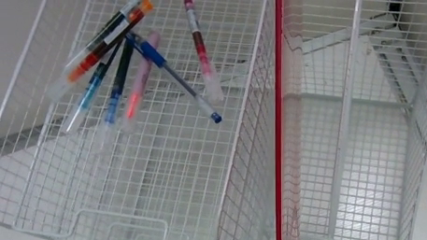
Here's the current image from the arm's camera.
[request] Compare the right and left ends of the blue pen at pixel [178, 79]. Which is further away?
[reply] Left.
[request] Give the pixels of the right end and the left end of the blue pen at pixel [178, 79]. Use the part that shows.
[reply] [220, 121] and [129, 32]
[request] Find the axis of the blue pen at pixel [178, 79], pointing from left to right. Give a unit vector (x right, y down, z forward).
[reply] x=0.65, y=0.62, z=-0.43
